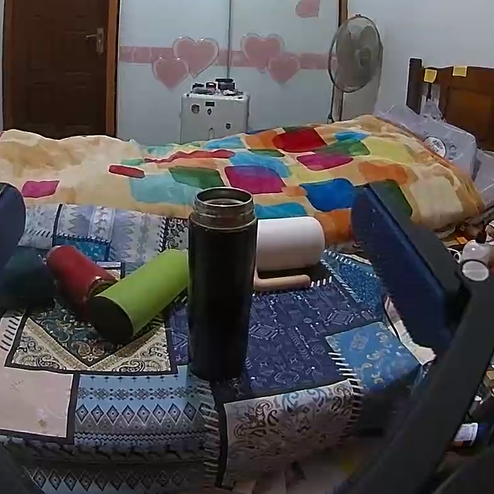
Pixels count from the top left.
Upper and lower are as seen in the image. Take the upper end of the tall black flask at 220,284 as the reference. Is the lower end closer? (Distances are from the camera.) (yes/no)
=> No
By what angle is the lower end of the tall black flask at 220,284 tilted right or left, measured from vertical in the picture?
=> 4° left
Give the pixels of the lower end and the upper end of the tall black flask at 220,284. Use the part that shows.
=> 212,380 and 227,187
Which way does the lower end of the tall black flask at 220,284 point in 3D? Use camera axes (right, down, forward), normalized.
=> [-0.07, 0.91, 0.42]
